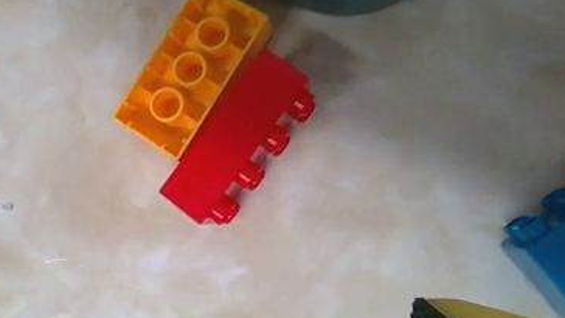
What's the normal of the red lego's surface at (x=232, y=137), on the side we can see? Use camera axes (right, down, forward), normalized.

[-0.06, -0.08, -1.00]

